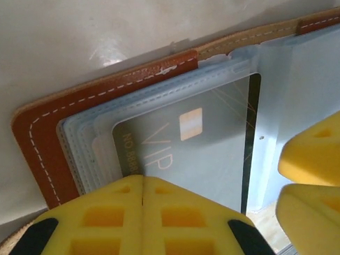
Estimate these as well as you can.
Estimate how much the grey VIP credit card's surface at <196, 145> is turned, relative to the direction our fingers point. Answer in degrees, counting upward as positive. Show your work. Normal (right, down, forward): (0.48, 0.51, -0.71)
Fingers: (-0.08, -0.56, 0.83)
Result: 0
